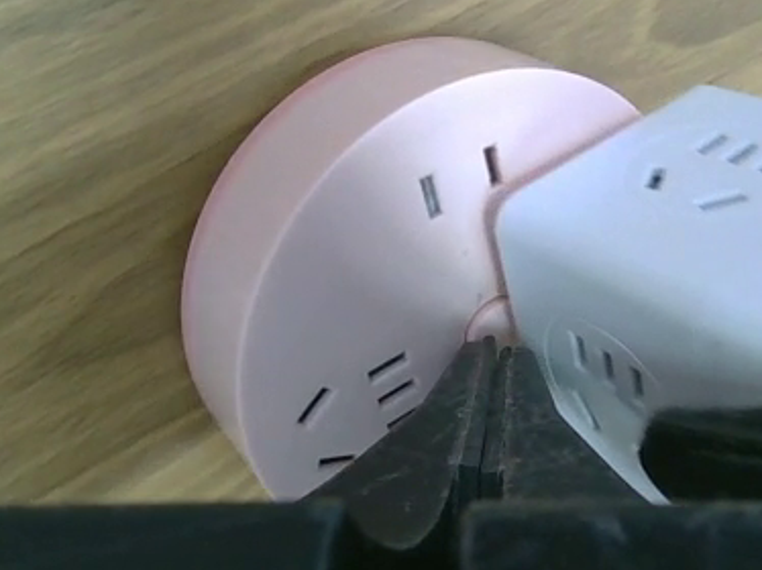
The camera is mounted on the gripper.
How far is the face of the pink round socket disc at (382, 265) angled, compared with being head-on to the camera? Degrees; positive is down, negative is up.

22

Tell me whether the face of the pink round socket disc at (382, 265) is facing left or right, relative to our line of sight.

right

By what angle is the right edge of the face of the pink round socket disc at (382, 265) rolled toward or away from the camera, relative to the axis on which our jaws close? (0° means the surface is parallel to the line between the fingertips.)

away by 36°

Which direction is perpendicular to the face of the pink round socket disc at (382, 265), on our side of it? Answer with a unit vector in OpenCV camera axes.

(0.45, 0.36, -0.82)

